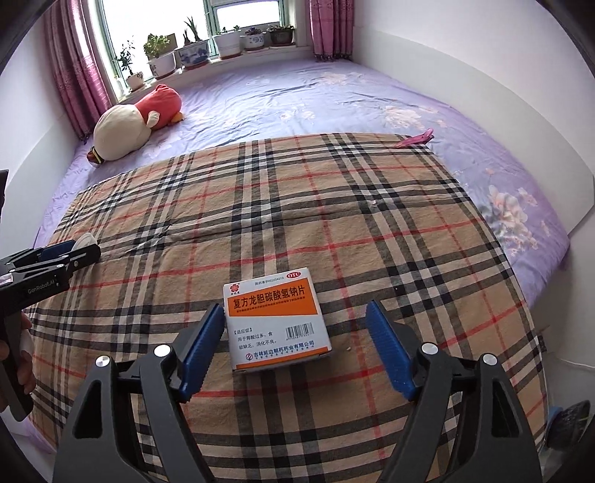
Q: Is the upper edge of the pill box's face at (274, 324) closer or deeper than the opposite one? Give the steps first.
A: Normal (right, down, forward): (-0.09, -0.59, -0.80)
Result: Deeper.
